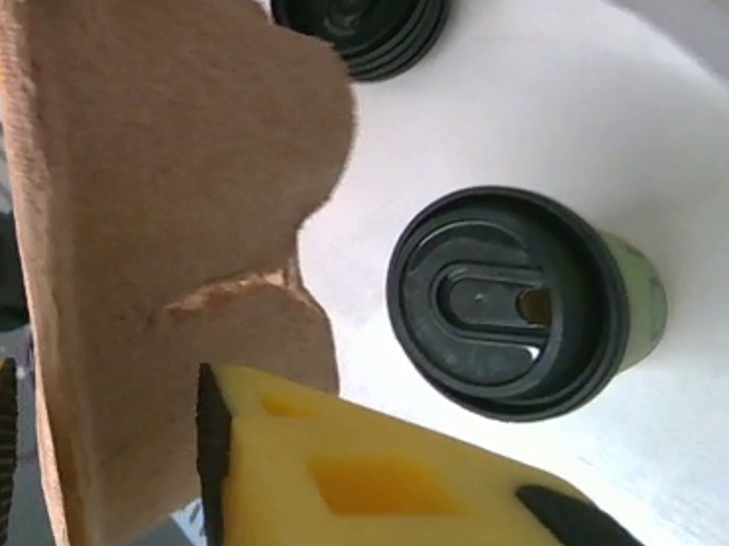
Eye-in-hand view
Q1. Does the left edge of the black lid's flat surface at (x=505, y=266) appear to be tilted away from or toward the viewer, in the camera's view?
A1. Away

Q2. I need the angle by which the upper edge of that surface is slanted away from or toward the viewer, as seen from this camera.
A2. 1° away

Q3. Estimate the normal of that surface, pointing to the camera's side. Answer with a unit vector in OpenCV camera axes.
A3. x=-0.55, y=-0.01, z=-0.84

